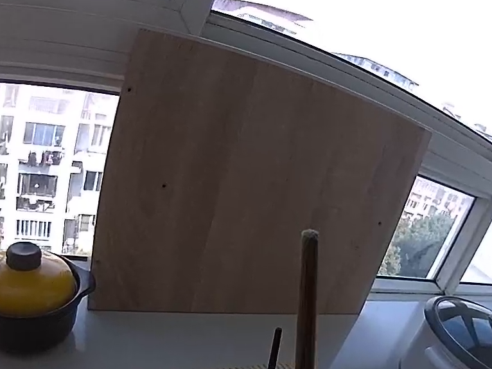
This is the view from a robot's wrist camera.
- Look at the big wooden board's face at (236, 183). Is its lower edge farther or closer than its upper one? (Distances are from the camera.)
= Farther
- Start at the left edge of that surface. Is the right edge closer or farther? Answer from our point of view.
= Farther
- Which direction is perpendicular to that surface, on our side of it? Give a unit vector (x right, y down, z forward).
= [0.37, 0.28, -0.89]
